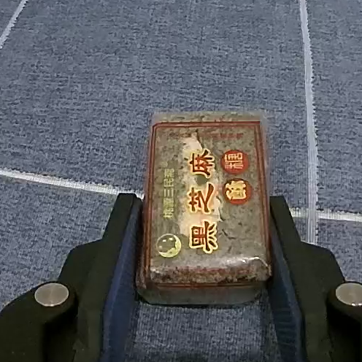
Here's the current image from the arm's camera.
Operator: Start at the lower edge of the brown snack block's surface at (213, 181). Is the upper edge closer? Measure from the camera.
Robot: no
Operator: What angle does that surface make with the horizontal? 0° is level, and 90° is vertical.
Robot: 4 degrees
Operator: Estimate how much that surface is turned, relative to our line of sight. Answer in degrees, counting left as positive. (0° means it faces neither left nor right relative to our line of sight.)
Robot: 2
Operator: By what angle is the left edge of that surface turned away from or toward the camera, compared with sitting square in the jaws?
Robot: away from the camera by 4 degrees
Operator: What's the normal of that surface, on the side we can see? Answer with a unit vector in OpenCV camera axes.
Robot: [-0.09, -0.45, -0.89]
